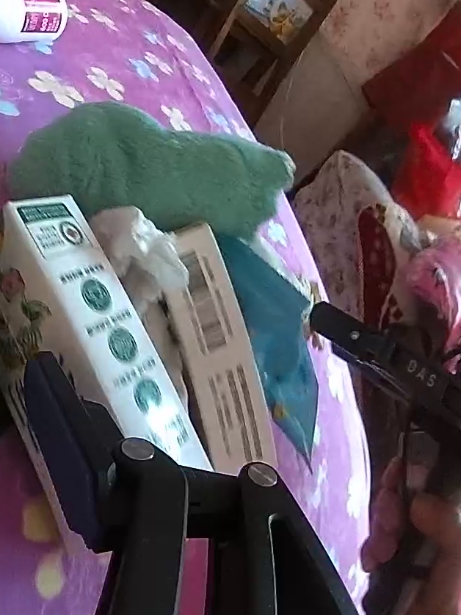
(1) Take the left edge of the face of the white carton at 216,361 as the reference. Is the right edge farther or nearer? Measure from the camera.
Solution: Farther
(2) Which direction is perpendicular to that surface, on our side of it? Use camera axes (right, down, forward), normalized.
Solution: x=0.35, y=-0.12, z=-0.93
